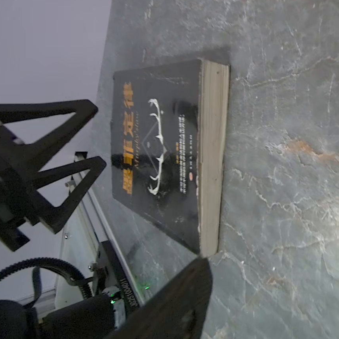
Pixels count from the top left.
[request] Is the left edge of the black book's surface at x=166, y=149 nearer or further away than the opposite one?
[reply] further away
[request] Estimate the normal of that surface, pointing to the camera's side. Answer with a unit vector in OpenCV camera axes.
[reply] x=-0.92, y=0.11, z=-0.38
